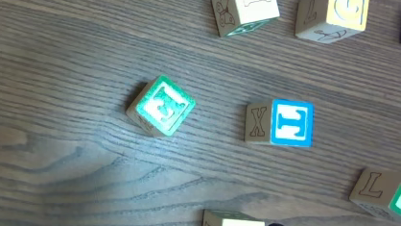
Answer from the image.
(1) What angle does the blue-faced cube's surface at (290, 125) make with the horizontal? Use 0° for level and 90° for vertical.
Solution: 1 degree
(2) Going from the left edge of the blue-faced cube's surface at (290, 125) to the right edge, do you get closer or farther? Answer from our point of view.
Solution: Farther
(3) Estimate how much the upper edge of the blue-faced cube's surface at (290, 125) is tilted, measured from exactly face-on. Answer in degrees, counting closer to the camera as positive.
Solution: -4
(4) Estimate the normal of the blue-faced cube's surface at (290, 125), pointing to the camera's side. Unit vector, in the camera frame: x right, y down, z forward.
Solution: x=0.40, y=-0.10, z=-0.91
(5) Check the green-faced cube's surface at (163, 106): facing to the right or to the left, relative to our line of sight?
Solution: Right
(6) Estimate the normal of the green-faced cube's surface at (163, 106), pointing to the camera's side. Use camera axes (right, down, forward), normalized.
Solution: x=0.38, y=-0.08, z=-0.92
